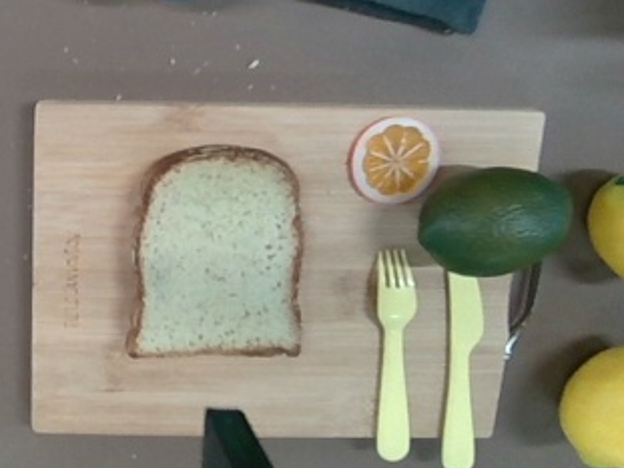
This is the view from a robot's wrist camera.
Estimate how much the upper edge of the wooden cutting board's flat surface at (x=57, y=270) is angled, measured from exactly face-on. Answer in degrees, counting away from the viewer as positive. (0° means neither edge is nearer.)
-22
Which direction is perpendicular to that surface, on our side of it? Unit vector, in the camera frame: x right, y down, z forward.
[0.31, 0.33, -0.89]
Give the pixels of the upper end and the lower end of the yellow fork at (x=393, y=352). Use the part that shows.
(x=395, y=249) and (x=391, y=460)
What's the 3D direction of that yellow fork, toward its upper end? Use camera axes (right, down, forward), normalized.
[0.00, -0.92, -0.39]
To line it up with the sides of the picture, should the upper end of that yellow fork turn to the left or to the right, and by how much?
turn it 1 degree left
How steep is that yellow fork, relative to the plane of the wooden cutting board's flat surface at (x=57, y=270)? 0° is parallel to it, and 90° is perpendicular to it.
3 degrees
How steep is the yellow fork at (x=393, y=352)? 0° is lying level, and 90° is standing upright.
3 degrees
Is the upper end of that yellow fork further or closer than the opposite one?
closer
